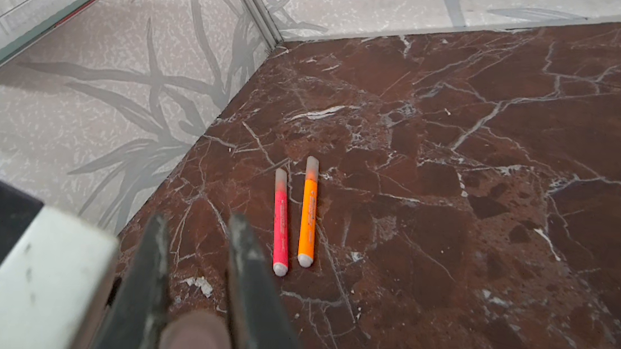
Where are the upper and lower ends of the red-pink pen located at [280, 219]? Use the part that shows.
[281, 168] and [280, 276]
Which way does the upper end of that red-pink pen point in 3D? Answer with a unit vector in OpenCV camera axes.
[-0.03, -0.69, 0.72]
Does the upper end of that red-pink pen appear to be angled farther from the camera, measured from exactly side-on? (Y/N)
Y
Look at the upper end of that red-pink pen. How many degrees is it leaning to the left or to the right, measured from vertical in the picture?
0°.
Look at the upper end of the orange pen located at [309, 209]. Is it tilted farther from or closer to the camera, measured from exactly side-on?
Farther from the camera.
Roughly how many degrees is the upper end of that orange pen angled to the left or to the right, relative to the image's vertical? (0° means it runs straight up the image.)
To the right by 5°.
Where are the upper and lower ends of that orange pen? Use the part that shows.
[313, 156] and [304, 267]
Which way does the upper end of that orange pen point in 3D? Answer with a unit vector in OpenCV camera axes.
[0.10, -0.73, 0.67]
